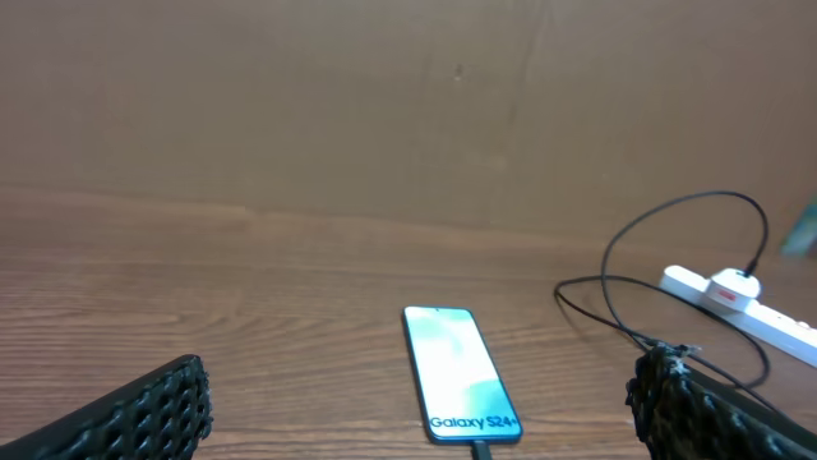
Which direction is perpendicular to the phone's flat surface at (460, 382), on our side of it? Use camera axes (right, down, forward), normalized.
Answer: (0.17, -0.89, -0.42)
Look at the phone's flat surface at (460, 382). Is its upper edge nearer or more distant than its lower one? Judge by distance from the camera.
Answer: More distant
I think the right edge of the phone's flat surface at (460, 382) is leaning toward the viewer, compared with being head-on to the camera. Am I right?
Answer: No
